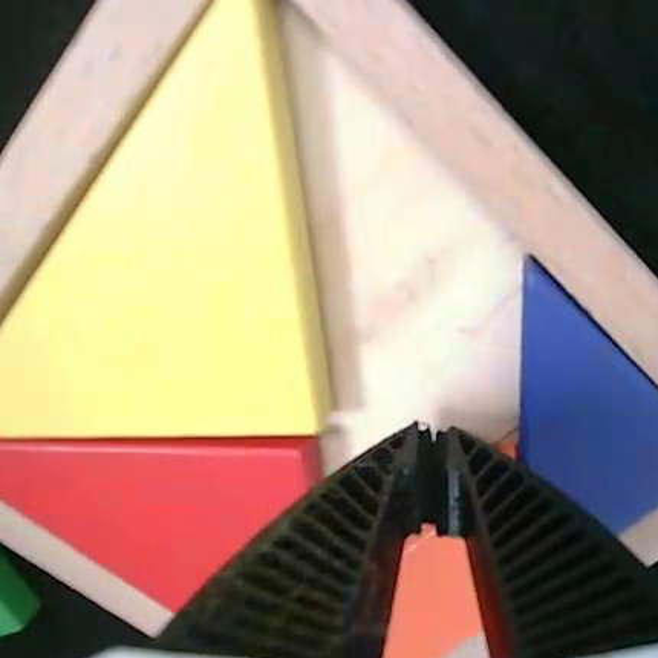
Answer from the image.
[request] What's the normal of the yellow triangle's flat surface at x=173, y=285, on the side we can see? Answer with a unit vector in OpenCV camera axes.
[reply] [-0.24, 0.38, -0.89]
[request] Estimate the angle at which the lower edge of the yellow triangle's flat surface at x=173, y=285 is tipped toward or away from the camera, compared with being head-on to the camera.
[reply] 21° away
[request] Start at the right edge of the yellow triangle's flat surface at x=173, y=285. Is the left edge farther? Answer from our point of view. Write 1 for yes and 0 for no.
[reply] 1
